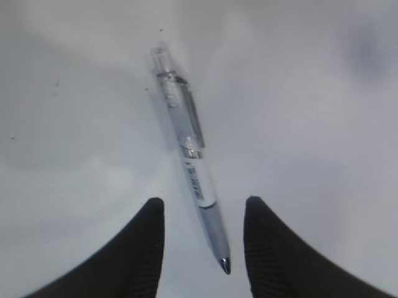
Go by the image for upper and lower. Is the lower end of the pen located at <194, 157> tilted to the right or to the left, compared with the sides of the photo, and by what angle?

right by 16 degrees

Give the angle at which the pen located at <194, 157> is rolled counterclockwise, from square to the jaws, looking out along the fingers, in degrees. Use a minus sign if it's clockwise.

15

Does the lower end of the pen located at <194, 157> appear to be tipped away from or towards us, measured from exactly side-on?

away

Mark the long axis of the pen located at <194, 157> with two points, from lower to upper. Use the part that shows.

<227, 274> and <163, 46>

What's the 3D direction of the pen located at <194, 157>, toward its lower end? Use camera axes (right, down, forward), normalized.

(0.25, 0.91, 0.33)

